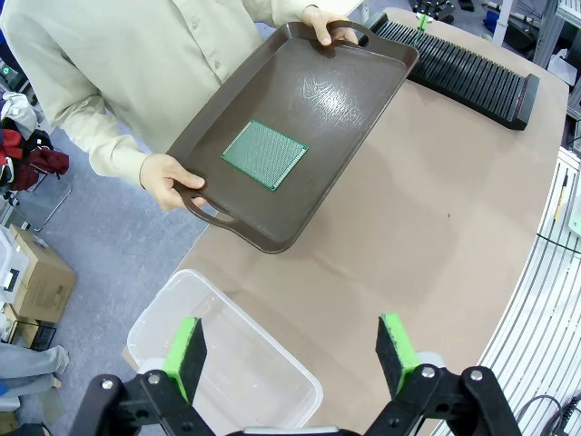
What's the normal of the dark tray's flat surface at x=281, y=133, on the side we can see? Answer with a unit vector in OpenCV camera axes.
(-0.28, -0.35, -0.90)
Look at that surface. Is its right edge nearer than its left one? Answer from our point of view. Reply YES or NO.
YES
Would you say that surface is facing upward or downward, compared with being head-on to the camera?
Upward.
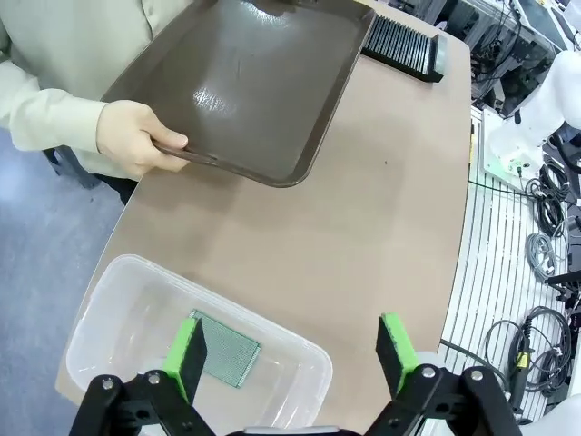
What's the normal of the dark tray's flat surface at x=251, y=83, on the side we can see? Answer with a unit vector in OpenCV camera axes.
(0.03, -0.33, -0.94)
